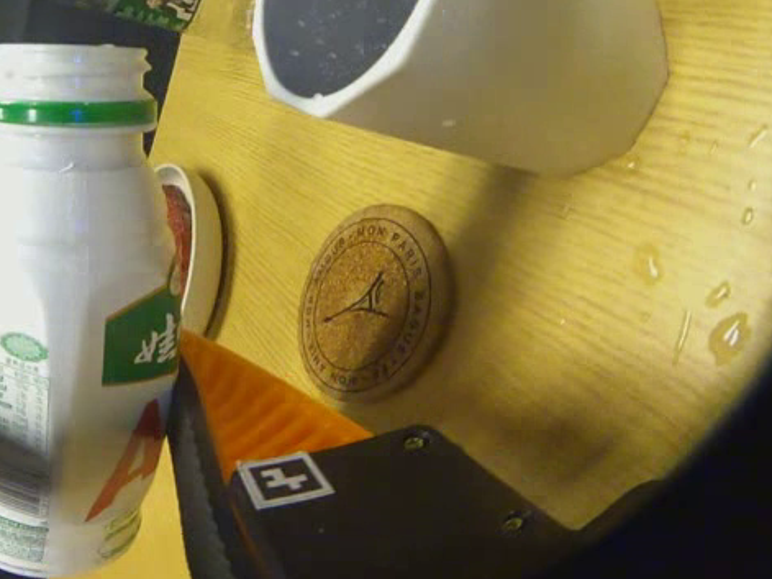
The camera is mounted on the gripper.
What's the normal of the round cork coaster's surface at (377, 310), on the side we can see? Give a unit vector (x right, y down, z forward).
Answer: (-0.71, -0.06, -0.70)
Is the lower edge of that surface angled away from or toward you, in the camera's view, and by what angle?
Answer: toward by 4 degrees
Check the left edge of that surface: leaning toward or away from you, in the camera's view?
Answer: away
